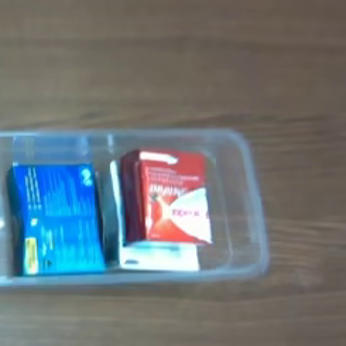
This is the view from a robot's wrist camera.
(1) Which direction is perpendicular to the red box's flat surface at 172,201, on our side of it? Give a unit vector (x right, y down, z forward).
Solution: (0.69, -0.24, -0.68)
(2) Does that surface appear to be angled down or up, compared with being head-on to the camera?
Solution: up
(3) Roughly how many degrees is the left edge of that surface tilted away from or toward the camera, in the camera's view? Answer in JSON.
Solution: {"direction": "toward", "degrees": 45}
